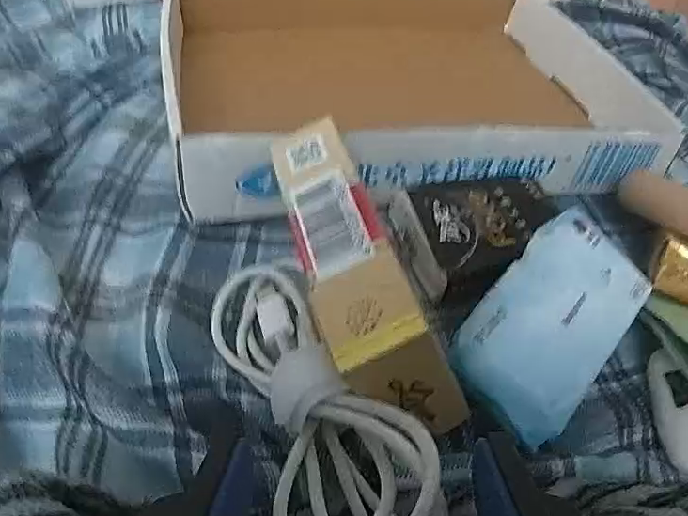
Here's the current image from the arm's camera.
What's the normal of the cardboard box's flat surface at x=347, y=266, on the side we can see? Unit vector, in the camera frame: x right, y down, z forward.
[-0.24, -0.60, -0.76]

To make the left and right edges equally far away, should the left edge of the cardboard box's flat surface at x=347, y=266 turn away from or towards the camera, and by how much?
Turn it towards the camera by 17°.

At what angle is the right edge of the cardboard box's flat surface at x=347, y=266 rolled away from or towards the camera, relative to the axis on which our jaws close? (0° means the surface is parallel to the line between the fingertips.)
Towards the camera by 13°.

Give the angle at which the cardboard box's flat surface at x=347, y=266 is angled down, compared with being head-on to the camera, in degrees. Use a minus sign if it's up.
-37

